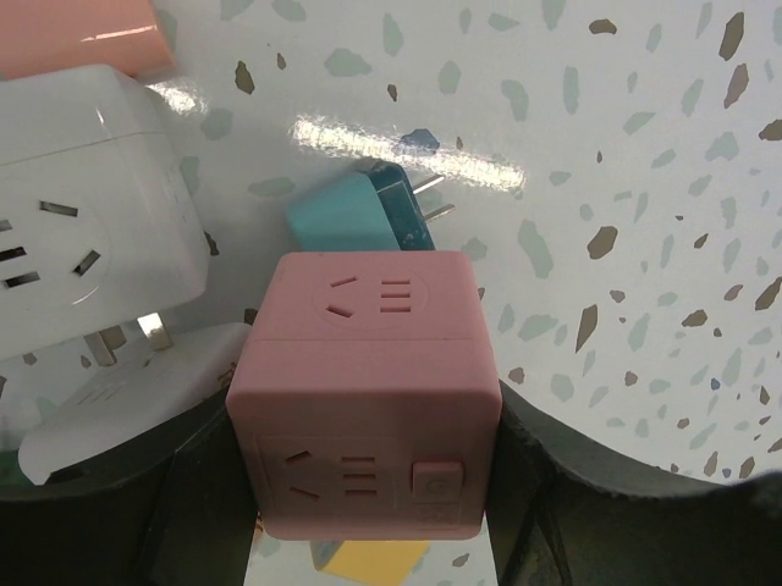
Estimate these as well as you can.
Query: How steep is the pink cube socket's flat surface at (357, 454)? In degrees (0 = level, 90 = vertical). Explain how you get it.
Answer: Normal (right, down, forward): (-0.03, 0.50, -0.86)
Up: (0.30, 0.30, -0.90)
Result: 23 degrees.
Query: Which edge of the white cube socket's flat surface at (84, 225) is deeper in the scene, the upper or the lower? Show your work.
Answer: Normal (right, down, forward): (0.33, 0.29, -0.90)
Result: The lower edge.
